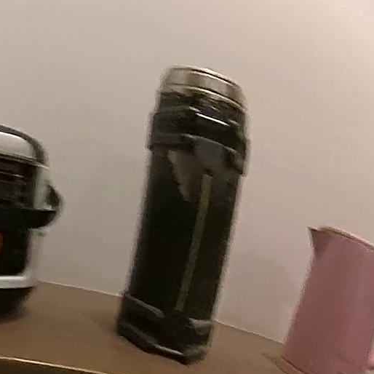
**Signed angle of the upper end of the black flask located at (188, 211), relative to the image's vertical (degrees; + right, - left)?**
8

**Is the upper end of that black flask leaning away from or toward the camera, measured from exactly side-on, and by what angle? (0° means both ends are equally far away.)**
Away by 4 deg

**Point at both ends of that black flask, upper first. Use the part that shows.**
(201, 69) and (159, 354)

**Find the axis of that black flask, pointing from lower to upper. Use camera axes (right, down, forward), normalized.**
[0.19, -0.97, 0.11]

